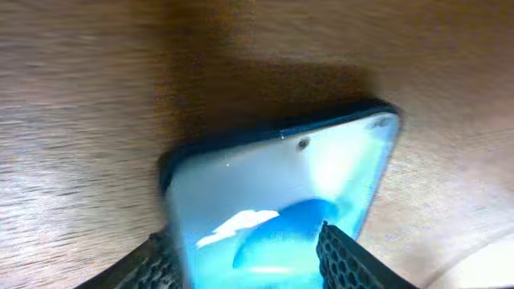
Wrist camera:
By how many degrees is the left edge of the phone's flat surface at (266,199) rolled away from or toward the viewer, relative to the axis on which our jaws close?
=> 14° toward.
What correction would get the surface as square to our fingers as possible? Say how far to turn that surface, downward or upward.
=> Turn it 4° up.
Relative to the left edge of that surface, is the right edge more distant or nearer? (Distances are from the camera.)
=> More distant.
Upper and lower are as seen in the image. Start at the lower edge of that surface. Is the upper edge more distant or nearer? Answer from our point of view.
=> Nearer.
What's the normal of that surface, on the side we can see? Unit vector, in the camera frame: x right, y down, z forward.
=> x=0.23, y=0.49, z=-0.84
